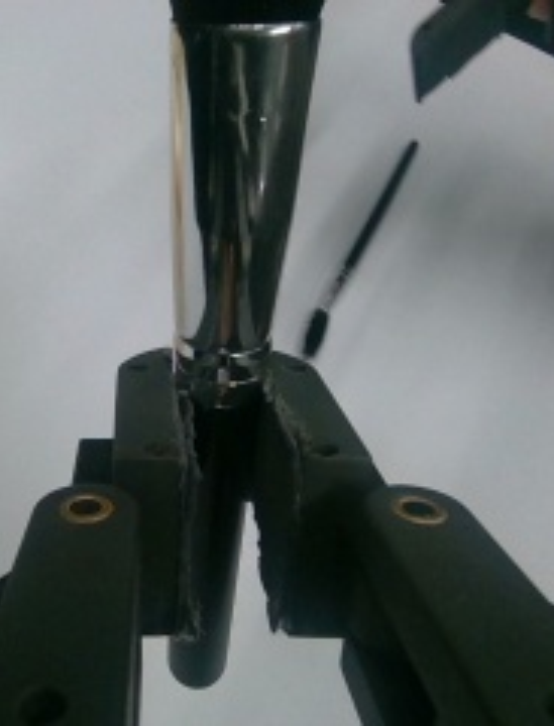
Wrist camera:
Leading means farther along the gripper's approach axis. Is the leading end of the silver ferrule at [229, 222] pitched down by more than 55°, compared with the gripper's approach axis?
yes

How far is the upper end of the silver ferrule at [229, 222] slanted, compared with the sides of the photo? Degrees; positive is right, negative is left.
4

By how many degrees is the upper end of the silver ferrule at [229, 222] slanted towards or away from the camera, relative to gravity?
19° away from the camera

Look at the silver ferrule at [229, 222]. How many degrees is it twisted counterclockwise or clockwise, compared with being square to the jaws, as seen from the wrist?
1° clockwise

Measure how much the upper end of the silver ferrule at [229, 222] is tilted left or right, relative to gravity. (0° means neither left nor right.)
21° left

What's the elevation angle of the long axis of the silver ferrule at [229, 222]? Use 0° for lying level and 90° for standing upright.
63°

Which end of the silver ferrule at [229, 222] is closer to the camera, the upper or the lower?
the upper end

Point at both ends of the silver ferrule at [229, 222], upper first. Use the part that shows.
[245, 20] and [215, 404]

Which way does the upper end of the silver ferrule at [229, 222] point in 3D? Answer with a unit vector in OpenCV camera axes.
x=0.11, y=-0.82, z=-0.56

